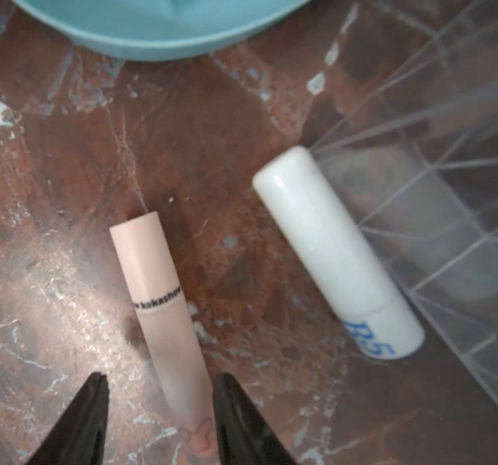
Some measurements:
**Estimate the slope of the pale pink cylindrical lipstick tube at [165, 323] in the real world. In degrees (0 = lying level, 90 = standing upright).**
3°

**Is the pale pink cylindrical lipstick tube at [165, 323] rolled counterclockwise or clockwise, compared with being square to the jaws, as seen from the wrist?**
counterclockwise

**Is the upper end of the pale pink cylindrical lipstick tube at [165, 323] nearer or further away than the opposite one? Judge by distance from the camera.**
nearer

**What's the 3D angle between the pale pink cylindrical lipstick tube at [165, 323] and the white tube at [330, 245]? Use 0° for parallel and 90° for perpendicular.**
19°

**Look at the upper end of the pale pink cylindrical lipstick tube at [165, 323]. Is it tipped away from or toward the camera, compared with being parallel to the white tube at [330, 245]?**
toward

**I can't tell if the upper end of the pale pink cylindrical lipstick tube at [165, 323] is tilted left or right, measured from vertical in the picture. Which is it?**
left

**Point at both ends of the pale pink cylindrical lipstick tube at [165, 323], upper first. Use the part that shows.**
[131, 219] and [210, 454]

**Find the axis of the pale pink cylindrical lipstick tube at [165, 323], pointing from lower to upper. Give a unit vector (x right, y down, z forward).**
(-0.26, -0.93, -0.24)

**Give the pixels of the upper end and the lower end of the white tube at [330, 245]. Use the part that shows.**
[273, 159] and [404, 356]

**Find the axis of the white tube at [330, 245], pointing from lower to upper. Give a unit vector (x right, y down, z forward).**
(-0.56, -0.81, -0.21)

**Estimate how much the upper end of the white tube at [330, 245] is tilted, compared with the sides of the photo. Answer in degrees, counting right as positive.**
-34

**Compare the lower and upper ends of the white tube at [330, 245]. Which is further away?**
lower

